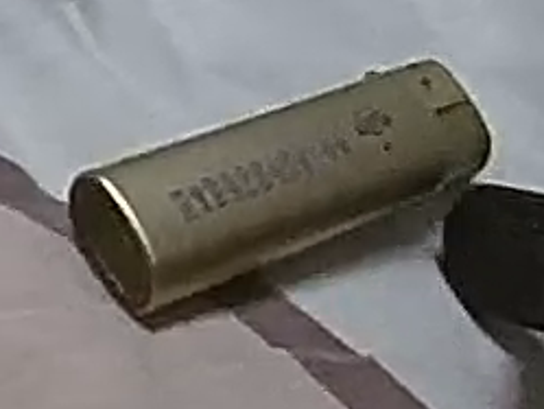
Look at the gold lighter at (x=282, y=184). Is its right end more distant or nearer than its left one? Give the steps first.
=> Ends: right (x=479, y=104); left (x=81, y=261)
Axis, left to right (right, down, forward): x=0.64, y=-0.24, z=0.73
Result: more distant
